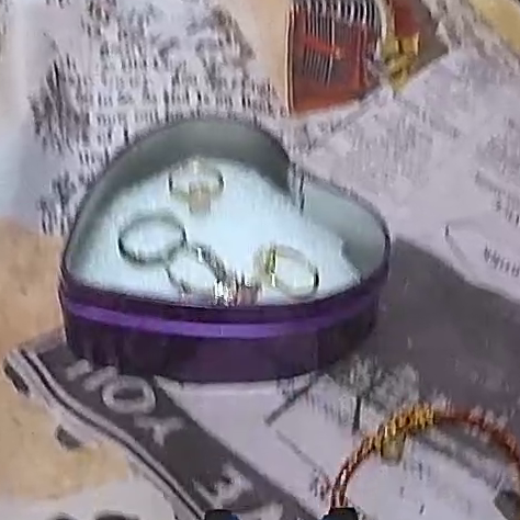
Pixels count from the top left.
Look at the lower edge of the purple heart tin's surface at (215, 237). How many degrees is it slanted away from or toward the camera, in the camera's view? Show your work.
Normal (right, down, forward): x=0.14, y=-0.71, z=-0.68
Result: 48 degrees toward

